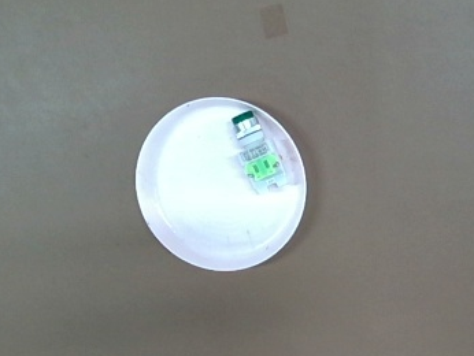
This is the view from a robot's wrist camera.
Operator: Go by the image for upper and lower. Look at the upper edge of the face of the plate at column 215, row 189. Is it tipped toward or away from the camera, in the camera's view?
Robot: toward the camera
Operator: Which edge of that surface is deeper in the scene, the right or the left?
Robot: the left edge
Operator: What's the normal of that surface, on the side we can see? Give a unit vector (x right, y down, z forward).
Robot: [-0.24, 0.13, -0.96]
